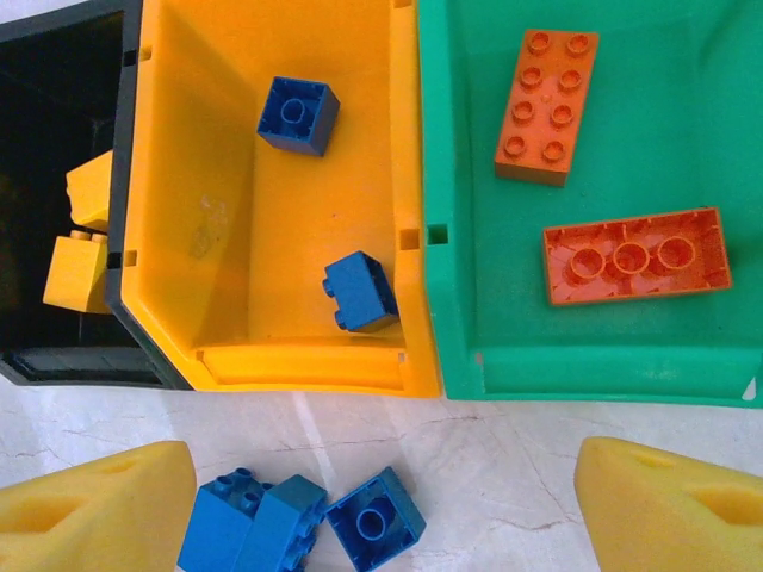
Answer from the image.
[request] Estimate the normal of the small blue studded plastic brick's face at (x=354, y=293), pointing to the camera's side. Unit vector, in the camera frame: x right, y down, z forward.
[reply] (-0.31, -0.11, -0.94)
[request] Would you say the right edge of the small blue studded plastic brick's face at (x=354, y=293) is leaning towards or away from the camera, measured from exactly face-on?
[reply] Towards the camera
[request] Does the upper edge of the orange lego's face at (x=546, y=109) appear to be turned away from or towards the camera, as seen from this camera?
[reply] Away from the camera
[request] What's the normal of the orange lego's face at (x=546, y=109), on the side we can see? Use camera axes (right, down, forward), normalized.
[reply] (-0.26, -0.12, -0.96)
